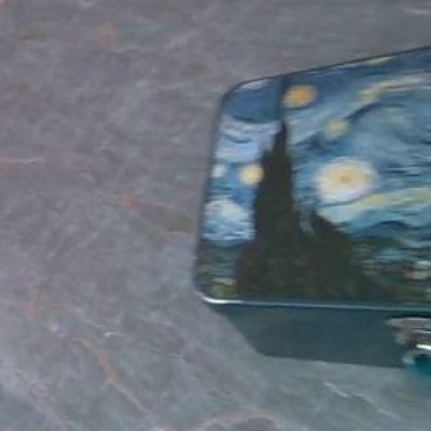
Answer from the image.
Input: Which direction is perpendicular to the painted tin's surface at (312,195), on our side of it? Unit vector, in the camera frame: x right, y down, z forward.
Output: (-0.34, -0.48, -0.81)
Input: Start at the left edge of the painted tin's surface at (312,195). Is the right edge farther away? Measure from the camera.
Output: no
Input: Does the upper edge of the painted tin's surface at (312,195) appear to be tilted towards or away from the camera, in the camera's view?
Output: away
